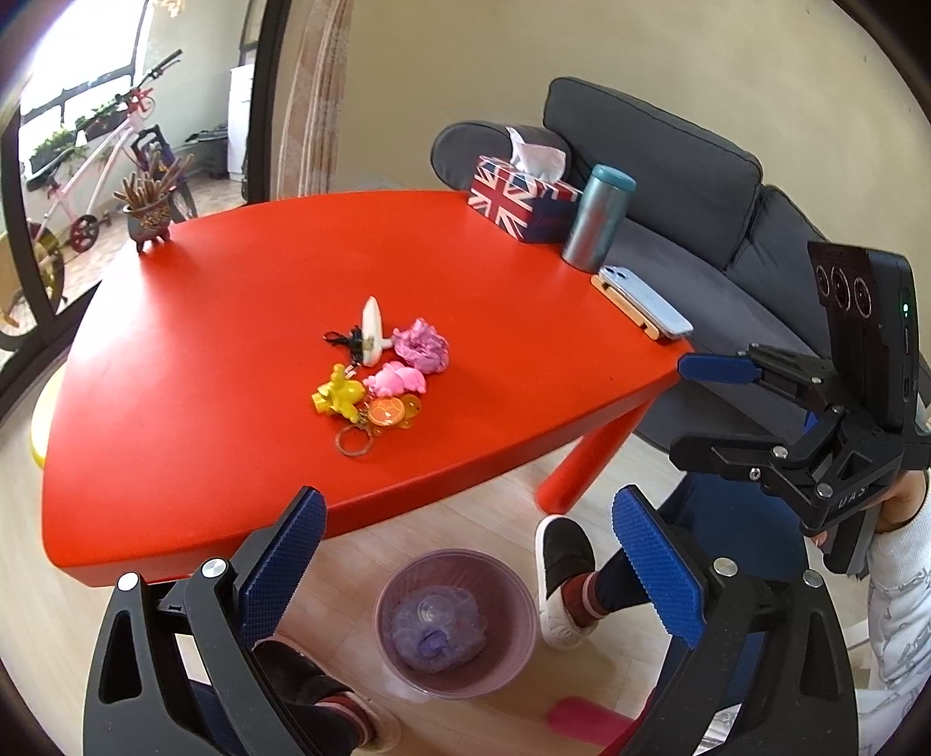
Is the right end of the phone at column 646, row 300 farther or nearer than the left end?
Nearer
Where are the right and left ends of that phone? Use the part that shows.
column 687, row 337 and column 602, row 265
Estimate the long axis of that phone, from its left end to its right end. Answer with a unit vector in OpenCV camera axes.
[0.53, 0.68, -0.51]
